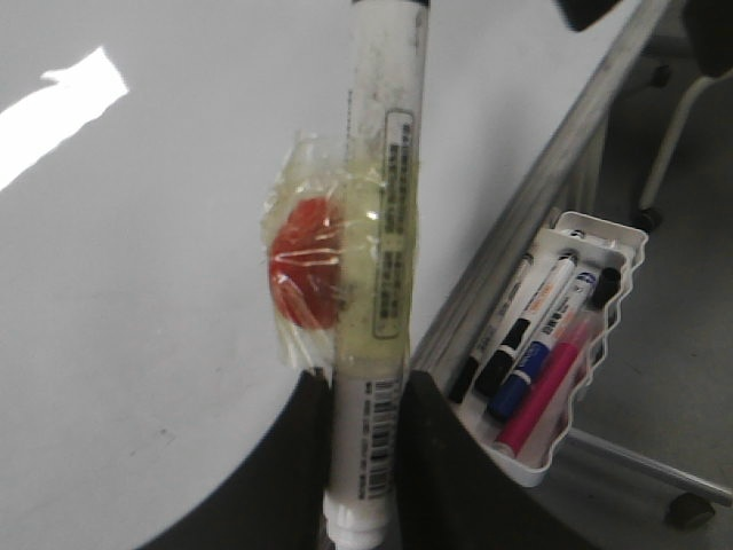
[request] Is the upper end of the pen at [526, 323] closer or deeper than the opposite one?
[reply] deeper
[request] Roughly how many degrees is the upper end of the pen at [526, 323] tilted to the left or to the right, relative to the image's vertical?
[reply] to the right by 35°
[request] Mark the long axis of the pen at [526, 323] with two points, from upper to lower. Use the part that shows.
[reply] [574, 253] and [479, 392]
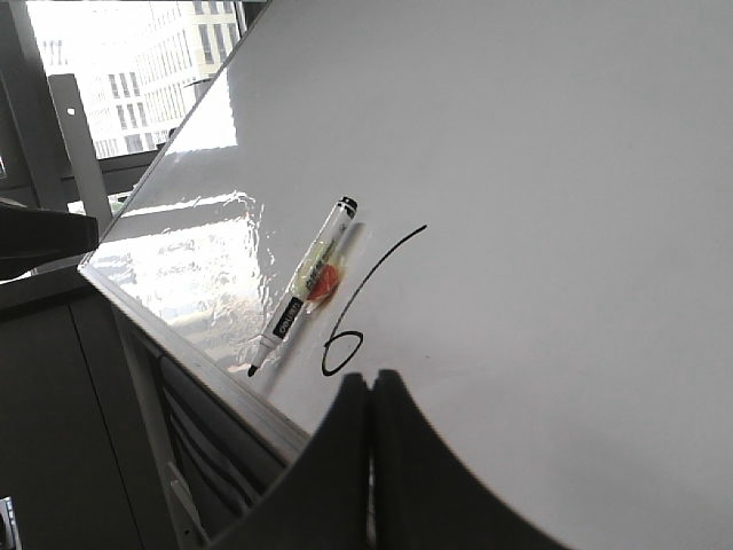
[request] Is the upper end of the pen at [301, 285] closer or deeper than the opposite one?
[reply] deeper
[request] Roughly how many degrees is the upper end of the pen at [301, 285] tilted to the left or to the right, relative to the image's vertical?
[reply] to the right by 30°
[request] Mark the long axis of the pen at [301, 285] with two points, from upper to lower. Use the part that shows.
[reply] [351, 198] and [249, 375]
